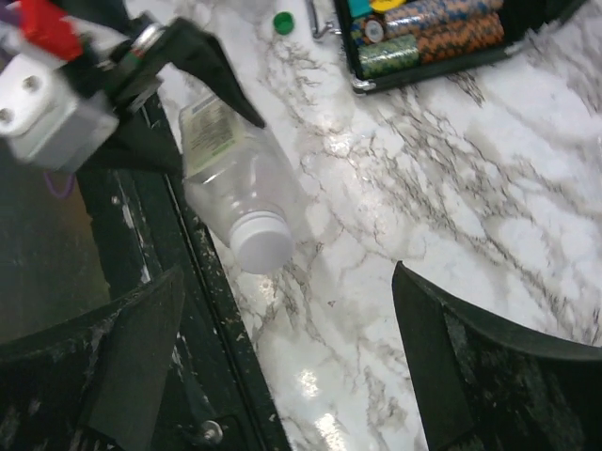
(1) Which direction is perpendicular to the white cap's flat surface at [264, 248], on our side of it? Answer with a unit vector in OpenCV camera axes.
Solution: (0.36, 0.53, -0.77)
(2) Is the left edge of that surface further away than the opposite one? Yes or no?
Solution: no
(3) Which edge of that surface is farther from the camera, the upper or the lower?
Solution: the lower edge
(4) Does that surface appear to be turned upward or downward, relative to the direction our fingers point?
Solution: upward
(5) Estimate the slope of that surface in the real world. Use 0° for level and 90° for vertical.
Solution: 56°
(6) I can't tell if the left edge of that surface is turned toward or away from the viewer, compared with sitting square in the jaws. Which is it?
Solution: toward the viewer
